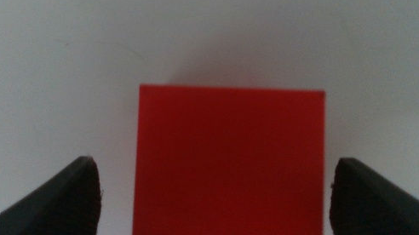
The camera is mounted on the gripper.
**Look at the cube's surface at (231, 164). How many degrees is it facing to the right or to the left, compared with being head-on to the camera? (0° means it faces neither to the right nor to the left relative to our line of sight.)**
to the right by 7 deg

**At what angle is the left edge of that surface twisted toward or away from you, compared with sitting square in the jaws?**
toward me by 1 deg

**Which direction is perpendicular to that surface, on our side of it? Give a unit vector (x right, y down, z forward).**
[0.06, 0.02, -1.00]

